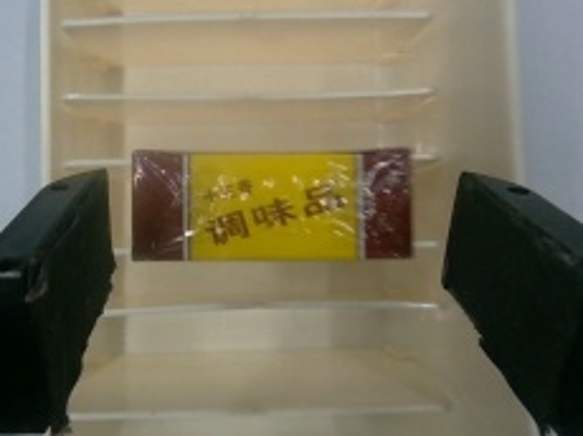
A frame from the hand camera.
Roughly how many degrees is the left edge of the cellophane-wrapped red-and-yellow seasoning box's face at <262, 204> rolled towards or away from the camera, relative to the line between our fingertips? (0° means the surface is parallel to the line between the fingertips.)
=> 1° away
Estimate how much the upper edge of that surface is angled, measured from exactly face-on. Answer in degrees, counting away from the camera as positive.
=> -1
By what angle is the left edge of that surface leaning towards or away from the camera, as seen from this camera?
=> 3° towards
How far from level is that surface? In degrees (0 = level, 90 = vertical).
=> 2°
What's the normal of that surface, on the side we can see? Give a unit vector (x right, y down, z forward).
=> [0.10, 0.04, -0.99]
